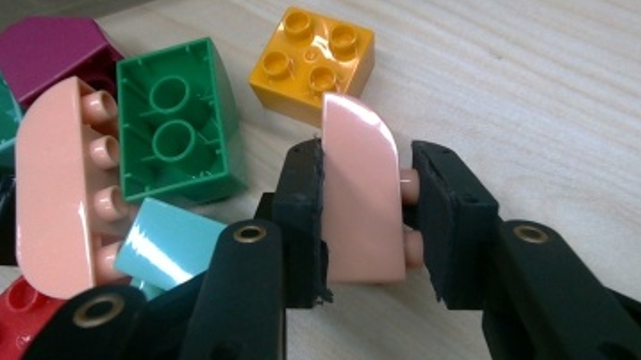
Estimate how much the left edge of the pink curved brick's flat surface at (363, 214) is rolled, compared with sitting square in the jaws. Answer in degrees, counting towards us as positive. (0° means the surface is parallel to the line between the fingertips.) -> -2
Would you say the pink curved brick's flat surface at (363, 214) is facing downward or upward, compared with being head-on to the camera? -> Up.
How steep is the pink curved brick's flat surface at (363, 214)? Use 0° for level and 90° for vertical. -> 4 degrees.
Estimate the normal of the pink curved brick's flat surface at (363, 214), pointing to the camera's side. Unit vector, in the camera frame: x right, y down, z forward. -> x=-0.07, y=-0.27, z=-0.96
